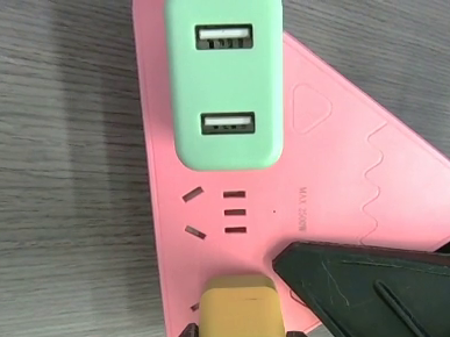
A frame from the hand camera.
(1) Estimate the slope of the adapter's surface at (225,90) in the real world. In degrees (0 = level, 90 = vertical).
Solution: 31°
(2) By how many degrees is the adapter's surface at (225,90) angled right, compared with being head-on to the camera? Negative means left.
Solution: 0
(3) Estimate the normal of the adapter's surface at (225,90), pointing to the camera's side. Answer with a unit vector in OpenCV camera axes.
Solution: [-0.01, 0.20, -0.98]
